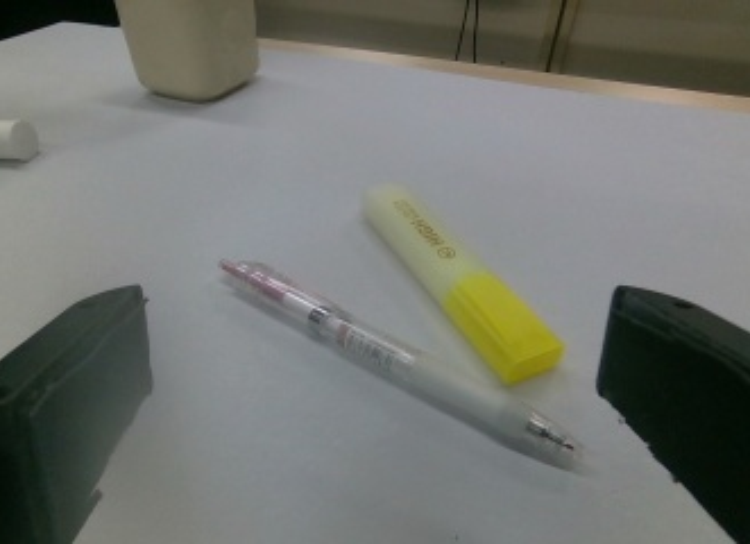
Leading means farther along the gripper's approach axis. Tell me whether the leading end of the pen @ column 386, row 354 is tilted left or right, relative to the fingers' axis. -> Left.
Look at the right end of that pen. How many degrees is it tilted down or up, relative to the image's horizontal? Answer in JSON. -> {"direction": "down", "degrees": 30}
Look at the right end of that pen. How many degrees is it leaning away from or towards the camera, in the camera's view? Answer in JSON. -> {"direction": "towards", "degrees": 20}
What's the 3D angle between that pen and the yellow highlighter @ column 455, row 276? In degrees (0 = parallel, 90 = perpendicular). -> 31°.
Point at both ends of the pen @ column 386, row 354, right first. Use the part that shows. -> column 576, row 462 and column 221, row 260
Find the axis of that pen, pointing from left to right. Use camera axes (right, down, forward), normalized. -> x=0.83, y=0.40, z=-0.39
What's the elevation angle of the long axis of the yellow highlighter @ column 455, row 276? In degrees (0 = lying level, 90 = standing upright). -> 0°.
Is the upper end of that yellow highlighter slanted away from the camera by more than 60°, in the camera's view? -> No.
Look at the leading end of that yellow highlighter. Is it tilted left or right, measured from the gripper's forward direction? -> Left.
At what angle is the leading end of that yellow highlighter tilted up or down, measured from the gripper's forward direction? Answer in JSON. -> {"direction": "up", "degrees": 21}
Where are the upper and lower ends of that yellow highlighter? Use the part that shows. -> column 373, row 186 and column 544, row 373
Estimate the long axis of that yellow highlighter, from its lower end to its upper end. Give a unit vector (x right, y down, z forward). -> x=-0.43, y=-0.59, z=0.69
